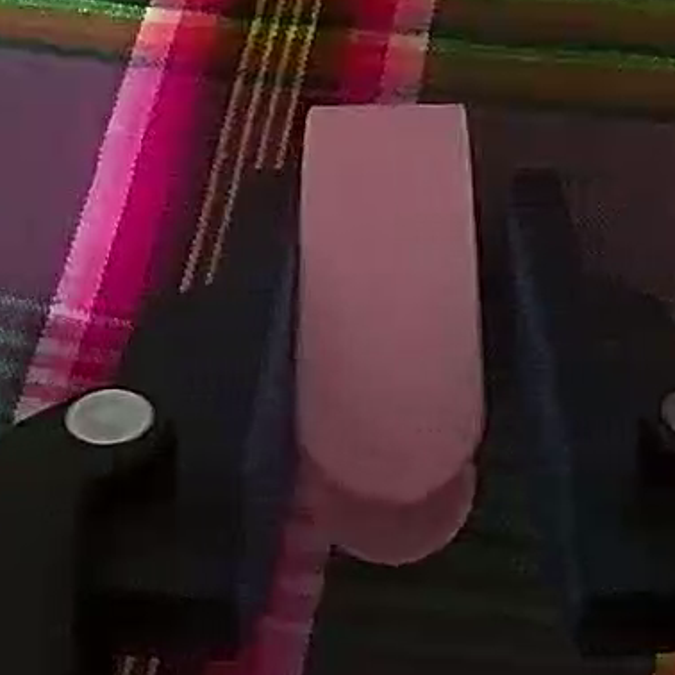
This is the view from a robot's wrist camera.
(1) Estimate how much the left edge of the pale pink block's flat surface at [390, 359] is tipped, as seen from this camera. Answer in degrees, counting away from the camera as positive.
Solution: 1
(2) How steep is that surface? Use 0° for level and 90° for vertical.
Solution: 1°.
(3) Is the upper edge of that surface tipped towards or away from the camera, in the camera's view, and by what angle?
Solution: 15° away from the camera.
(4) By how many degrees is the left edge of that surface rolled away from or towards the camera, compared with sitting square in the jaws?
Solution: 1° away from the camera.
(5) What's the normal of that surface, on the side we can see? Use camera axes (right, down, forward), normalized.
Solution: (-0.06, -0.28, -0.96)
